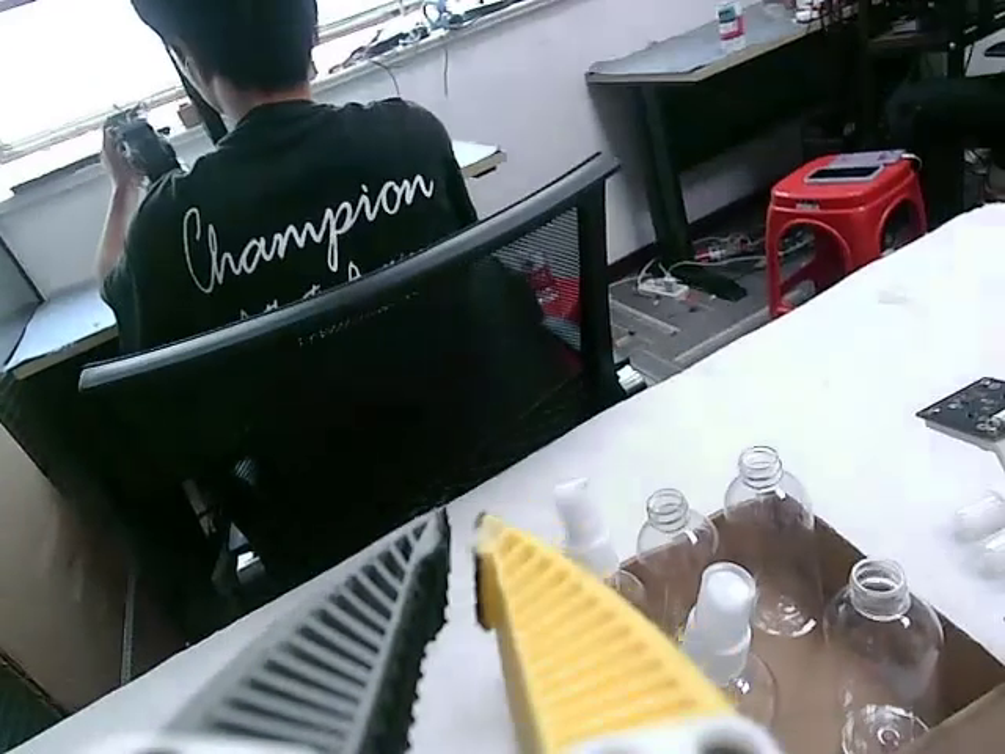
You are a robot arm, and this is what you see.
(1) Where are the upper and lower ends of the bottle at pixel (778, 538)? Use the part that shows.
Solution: (756, 446) and (802, 636)
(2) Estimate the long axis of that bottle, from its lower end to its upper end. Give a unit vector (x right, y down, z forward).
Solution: (-0.35, -0.83, -0.45)
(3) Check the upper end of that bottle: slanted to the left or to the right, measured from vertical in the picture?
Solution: Left.
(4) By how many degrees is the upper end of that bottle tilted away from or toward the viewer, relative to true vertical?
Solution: 0°.
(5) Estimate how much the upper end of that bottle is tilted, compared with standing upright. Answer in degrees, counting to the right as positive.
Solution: -3
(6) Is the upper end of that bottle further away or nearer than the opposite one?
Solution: Nearer.
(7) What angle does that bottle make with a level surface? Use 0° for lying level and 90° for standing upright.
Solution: 87°.
